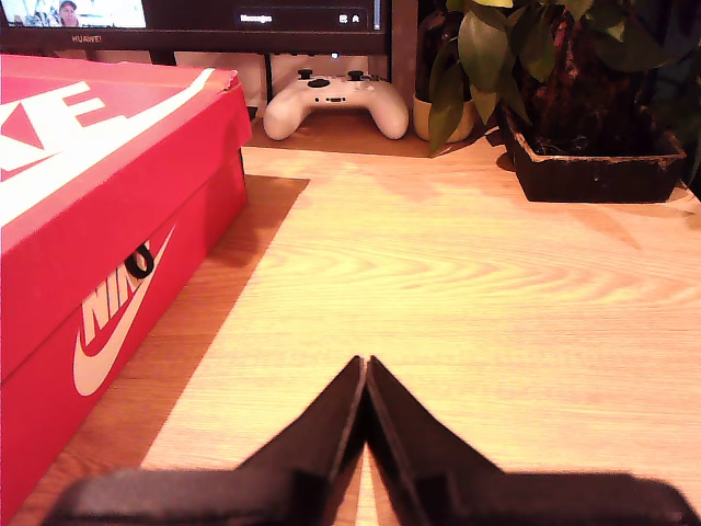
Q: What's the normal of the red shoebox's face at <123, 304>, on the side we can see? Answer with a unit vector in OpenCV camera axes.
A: [0.97, 0.20, -0.11]
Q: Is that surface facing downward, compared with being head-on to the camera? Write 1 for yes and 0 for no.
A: 1
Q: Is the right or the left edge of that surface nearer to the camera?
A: the left edge
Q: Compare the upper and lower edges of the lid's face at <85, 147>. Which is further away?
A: the upper edge
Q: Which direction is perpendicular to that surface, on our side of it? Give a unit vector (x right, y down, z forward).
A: [-0.01, -0.80, -0.60]
